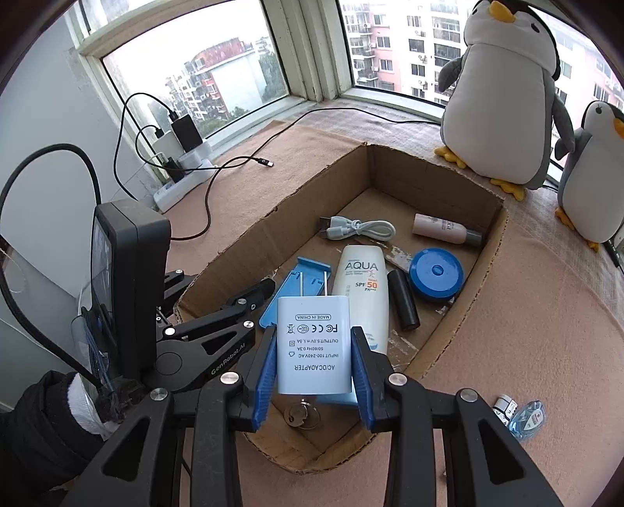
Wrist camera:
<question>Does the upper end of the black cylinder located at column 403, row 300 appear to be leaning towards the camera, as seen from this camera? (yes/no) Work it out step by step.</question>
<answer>Ends: upper column 394, row 270; lower column 411, row 330
Axis, lower to upper (right, down, forward): x=-0.08, y=-0.79, z=0.61
Result: no</answer>
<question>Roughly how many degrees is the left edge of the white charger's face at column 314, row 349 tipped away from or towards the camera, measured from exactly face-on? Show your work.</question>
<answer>Normal (right, down, forward): x=-0.05, y=-0.43, z=-0.90
Result: away by 2°</answer>
